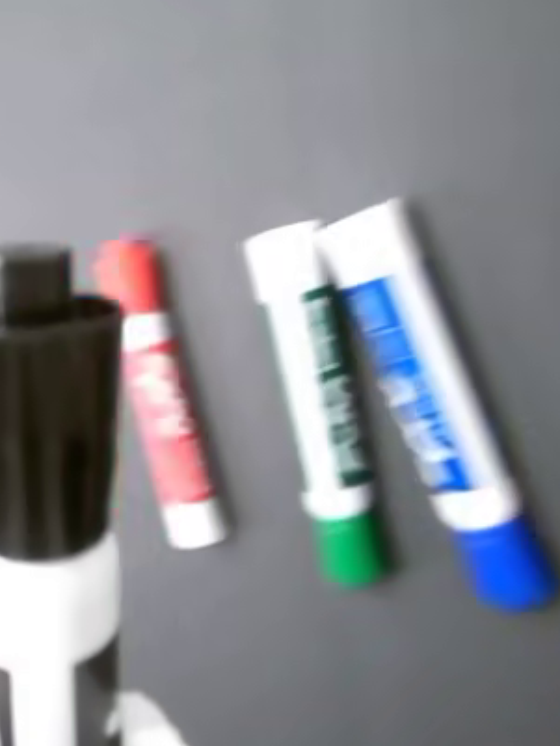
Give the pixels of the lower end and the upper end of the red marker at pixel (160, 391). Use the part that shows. (196, 548) and (125, 237)
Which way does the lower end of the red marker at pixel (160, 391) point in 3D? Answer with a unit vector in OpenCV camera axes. (0.16, 0.94, 0.29)
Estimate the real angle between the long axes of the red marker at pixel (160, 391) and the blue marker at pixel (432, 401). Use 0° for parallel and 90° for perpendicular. 15°
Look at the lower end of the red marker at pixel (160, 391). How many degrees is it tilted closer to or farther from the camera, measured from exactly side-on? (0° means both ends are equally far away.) farther by 17°
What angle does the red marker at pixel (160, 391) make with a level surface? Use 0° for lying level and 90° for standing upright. 0°
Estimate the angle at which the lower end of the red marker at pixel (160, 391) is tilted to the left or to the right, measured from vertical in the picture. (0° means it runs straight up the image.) right by 13°
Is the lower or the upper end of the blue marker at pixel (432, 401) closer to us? upper
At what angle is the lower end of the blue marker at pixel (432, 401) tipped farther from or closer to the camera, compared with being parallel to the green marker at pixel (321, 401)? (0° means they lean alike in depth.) closer by 4°
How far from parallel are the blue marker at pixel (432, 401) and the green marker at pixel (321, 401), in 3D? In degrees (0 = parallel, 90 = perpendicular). 12°
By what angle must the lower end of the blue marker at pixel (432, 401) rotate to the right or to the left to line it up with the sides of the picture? turn it left by 23°
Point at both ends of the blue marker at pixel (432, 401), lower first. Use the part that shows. (521, 610) and (350, 215)
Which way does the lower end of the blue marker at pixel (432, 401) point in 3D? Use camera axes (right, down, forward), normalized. (0.39, 0.90, 0.17)
